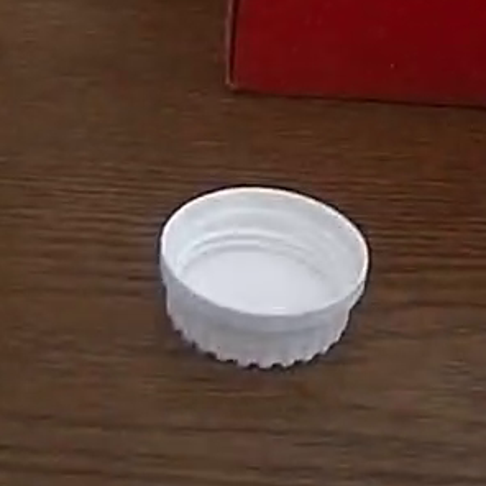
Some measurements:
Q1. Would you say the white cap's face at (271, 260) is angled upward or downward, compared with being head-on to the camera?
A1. upward

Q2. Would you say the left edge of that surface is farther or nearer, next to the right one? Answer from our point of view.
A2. nearer

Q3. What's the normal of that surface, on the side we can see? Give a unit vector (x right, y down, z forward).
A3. x=0.10, y=-0.77, z=-0.62

